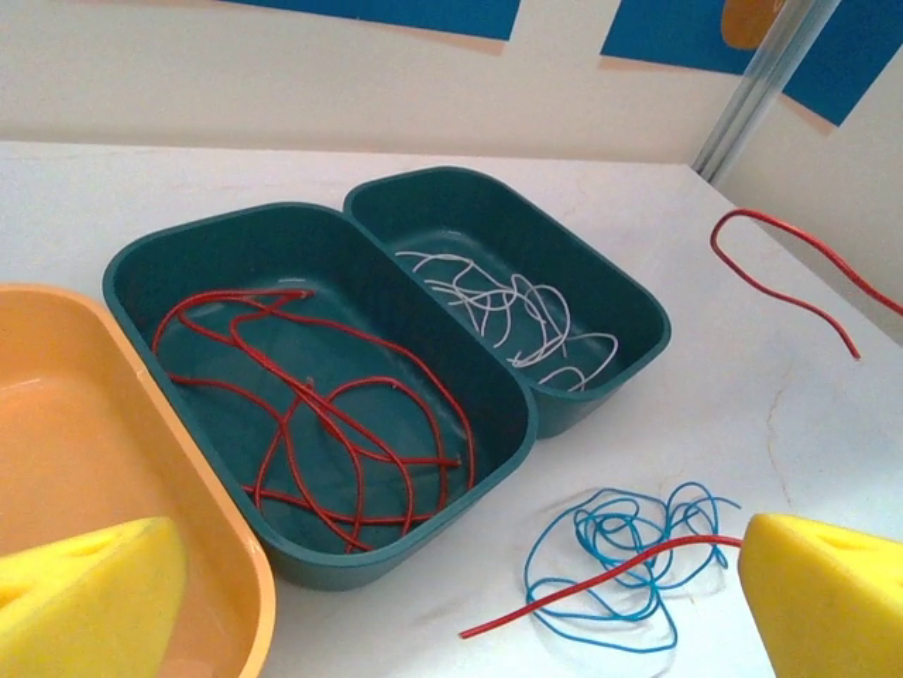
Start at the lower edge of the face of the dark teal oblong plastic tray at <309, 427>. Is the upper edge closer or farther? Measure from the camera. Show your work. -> Normal (right, down, forward): (0.23, -0.68, -0.70)
Result: Farther.
